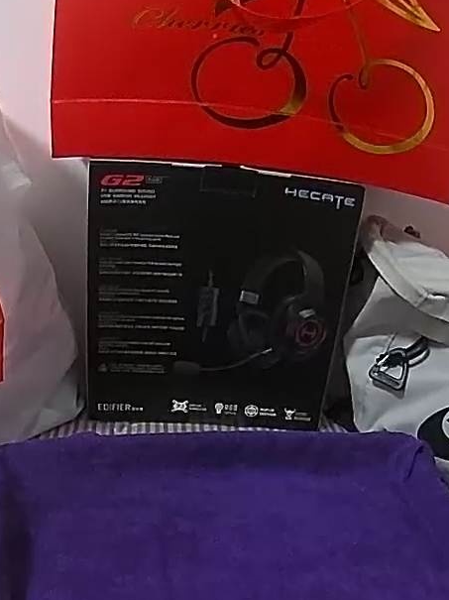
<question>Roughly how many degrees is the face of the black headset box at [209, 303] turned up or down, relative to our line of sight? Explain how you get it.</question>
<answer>Normal (right, down, forward): (0.10, 0.31, -0.94)
Result: 19° down</answer>
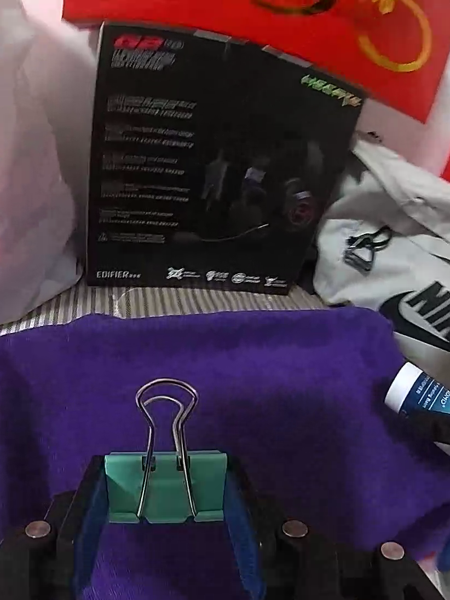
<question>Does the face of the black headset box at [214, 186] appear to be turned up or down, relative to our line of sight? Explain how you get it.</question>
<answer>Normal (right, down, forward): (0.25, 0.64, -0.73)
Result: Down</answer>
